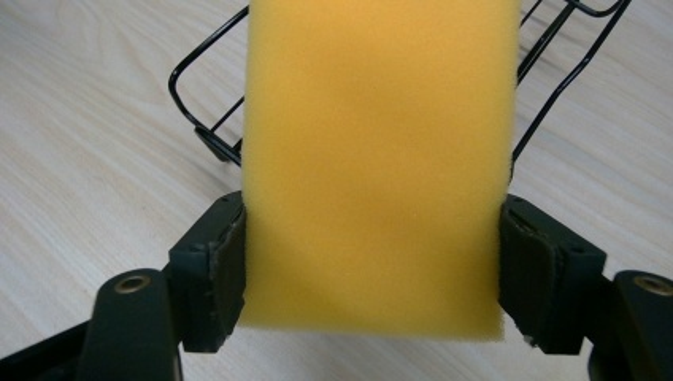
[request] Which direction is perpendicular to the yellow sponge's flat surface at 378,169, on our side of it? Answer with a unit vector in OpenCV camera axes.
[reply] (-0.05, 0.06, -1.00)
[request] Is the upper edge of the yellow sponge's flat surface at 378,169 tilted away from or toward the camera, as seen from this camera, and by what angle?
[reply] 0 degrees
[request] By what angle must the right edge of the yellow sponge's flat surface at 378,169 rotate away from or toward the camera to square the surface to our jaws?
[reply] turn it away from the camera by 3 degrees
